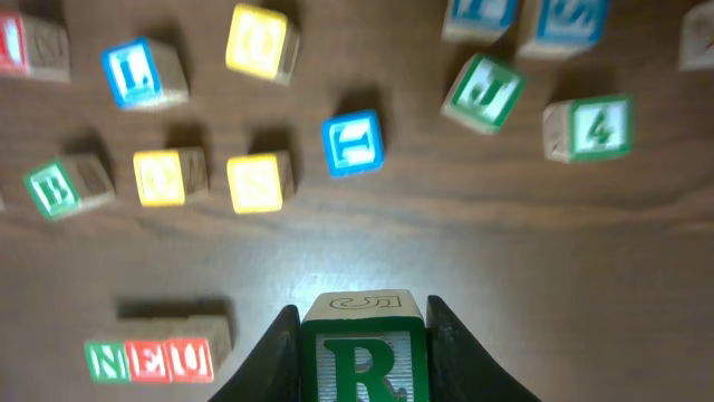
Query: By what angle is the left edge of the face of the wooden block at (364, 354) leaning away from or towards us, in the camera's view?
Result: 1 degree away.
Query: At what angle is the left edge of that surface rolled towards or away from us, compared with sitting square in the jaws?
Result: 2 degrees away.
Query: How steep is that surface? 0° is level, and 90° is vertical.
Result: 15 degrees.
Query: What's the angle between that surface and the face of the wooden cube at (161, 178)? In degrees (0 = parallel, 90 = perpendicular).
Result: 16 degrees.
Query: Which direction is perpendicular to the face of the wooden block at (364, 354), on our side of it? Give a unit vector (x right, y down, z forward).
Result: [-0.03, -0.06, -1.00]
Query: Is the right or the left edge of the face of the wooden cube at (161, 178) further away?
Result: Left.
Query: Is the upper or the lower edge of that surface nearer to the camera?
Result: Upper.
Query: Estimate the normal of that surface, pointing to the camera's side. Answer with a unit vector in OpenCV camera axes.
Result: [-0.10, 0.21, -0.97]
